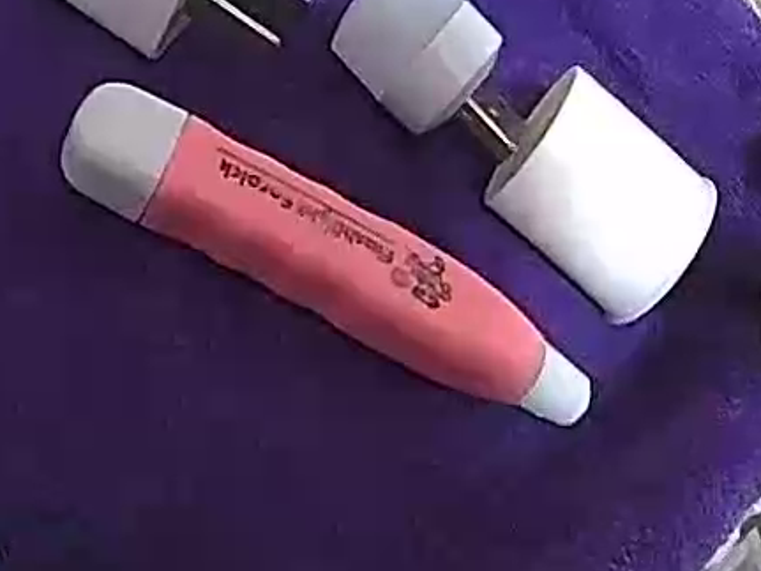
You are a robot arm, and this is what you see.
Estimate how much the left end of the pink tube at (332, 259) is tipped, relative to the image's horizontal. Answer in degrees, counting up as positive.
30

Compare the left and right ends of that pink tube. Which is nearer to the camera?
The left end

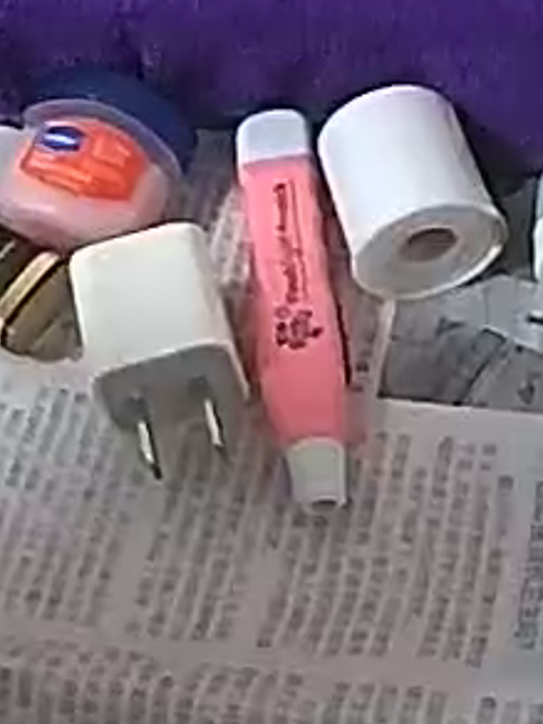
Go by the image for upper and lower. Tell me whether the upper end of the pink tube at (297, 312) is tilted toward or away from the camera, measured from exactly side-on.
Away from the camera

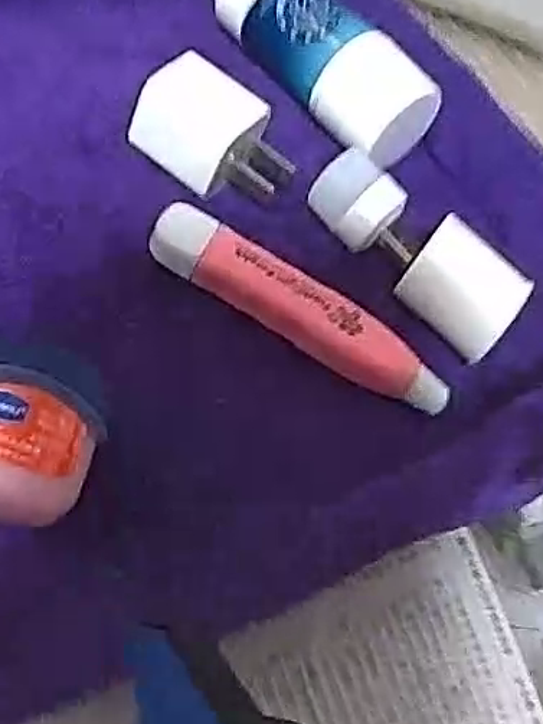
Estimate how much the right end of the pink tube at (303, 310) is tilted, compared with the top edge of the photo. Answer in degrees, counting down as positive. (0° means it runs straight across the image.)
32

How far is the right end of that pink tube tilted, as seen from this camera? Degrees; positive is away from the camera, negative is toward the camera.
6

